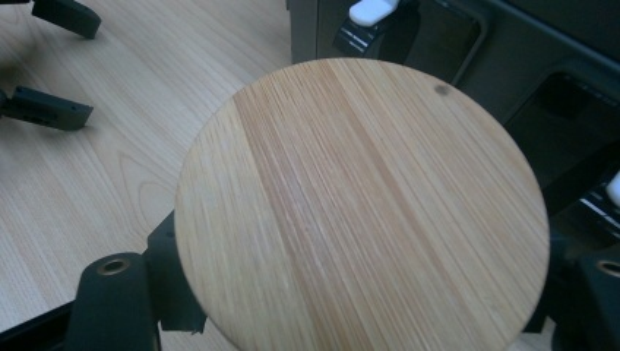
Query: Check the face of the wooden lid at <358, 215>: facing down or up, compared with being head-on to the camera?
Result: Up
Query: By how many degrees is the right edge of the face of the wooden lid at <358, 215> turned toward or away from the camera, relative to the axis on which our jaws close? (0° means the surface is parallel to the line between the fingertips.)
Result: 1° toward the camera
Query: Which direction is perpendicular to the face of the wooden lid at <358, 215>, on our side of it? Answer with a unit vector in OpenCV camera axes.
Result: x=0.00, y=-0.45, z=-0.89
